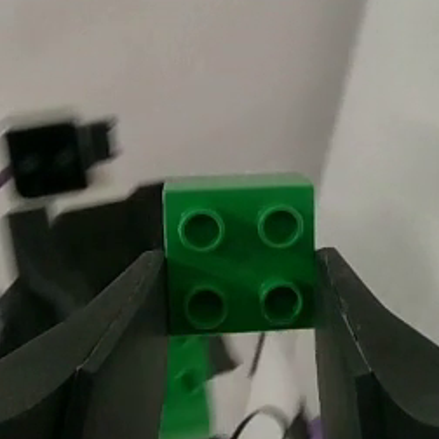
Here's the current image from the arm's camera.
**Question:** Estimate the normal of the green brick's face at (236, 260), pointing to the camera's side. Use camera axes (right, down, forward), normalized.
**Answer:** x=-0.01, y=0.13, z=-0.99

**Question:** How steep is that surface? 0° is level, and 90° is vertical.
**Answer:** 84 degrees.

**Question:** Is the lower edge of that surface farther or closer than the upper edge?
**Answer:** Farther.

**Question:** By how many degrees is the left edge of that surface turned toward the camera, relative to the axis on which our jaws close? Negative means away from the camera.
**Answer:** 4

